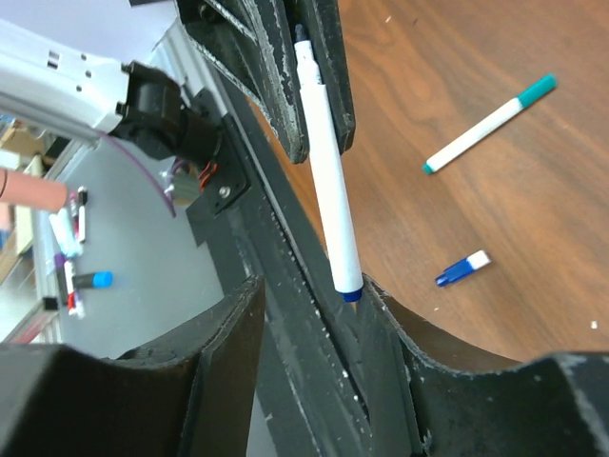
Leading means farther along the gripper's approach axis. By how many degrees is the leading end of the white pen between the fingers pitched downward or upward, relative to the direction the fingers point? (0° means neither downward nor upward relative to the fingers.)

upward by 57 deg

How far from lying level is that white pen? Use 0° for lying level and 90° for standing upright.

31 deg

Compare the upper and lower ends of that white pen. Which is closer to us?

the upper end

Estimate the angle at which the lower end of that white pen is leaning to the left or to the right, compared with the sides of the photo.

to the right by 10 deg

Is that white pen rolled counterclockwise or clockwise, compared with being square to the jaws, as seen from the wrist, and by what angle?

counterclockwise by 13 deg

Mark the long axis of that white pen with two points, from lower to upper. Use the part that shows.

(x=351, y=301) and (x=301, y=24)

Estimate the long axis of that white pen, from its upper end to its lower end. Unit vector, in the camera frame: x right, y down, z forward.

(0.20, 0.94, 0.27)

